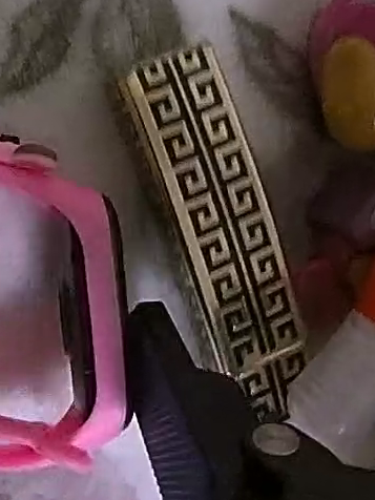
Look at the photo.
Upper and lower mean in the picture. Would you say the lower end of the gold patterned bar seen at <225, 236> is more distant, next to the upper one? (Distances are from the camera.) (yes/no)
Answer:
yes
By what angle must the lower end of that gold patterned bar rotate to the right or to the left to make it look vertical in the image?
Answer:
turn it to the left by 18 degrees
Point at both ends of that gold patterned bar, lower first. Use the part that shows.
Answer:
<278, 419> and <160, 56>
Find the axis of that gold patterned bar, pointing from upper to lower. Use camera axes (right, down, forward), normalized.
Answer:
[0.32, 0.93, 0.18]
